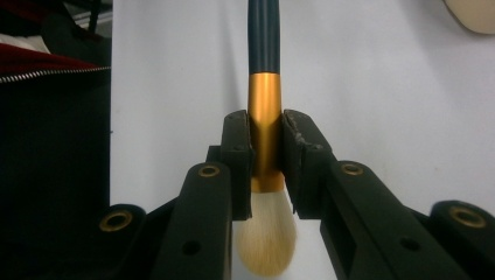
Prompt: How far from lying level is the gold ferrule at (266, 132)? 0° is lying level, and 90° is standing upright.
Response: 29 degrees

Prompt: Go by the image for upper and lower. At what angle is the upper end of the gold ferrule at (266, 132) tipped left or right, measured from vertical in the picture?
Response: 1 degree left

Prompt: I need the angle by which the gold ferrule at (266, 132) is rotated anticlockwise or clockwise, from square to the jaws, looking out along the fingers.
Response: 2 degrees anticlockwise

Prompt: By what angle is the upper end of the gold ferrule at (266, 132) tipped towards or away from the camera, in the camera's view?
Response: 6 degrees towards

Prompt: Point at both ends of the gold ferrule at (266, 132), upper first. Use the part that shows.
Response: (265, 73) and (267, 191)

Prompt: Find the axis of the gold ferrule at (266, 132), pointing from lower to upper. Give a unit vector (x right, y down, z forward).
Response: (-0.03, -0.99, -0.13)

